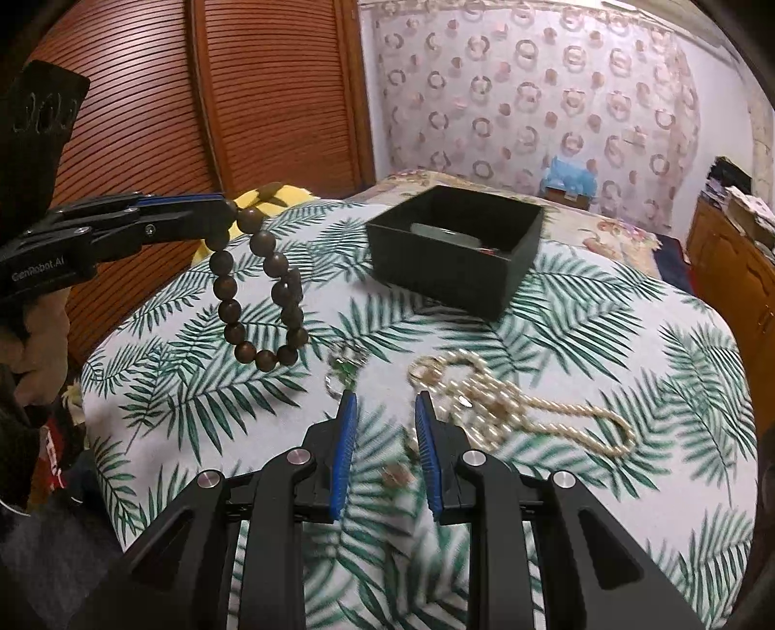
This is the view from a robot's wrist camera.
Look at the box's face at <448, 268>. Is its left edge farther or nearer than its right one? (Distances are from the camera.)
Farther
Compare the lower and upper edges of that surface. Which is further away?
Lower
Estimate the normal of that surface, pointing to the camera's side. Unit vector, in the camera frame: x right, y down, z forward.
(-0.60, 0.58, -0.55)
